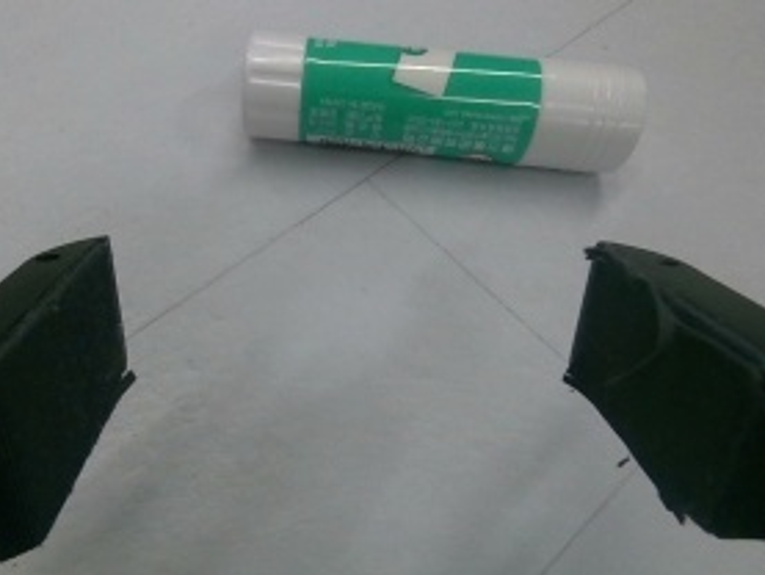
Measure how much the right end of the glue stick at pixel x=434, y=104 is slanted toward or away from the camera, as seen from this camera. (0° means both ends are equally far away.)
8° away from the camera
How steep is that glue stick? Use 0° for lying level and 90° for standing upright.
1°
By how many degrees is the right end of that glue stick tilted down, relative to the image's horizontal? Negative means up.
7
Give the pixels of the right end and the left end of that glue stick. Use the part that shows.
x=642, y=128 and x=244, y=82
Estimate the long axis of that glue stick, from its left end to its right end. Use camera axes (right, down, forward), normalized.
[0.99, 0.12, 0.09]
